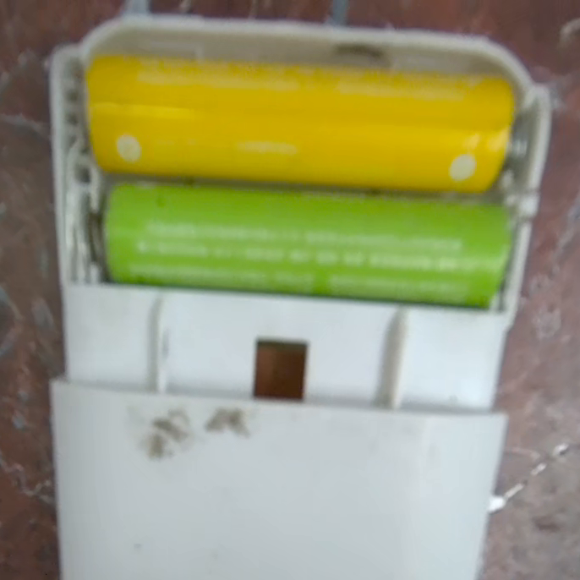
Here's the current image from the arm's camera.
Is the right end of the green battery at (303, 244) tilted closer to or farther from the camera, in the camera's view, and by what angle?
farther by 3 degrees
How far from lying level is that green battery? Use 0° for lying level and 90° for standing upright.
1 degree
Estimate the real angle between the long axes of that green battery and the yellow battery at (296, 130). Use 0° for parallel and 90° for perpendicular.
1 degree
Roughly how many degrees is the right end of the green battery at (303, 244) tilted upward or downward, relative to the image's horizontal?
down by 5 degrees
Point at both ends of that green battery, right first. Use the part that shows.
(508, 262) and (103, 226)
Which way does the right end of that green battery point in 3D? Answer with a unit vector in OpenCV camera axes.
[1.00, 0.09, 0.03]
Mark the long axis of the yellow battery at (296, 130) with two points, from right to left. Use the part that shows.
(507, 151) and (88, 110)
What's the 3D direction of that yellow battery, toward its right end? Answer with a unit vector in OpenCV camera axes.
[0.99, 0.09, 0.05]
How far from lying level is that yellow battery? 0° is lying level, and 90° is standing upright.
2 degrees
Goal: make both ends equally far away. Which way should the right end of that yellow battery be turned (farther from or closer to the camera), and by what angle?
turn it closer to the camera by 2 degrees
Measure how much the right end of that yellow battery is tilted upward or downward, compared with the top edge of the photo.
down by 6 degrees
